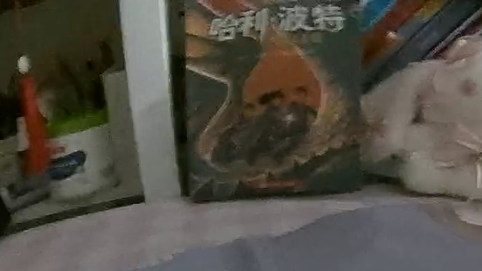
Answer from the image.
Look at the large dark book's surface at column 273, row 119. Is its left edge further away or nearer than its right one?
Further away
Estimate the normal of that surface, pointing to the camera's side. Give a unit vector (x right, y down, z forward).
[-0.26, -0.06, -0.96]
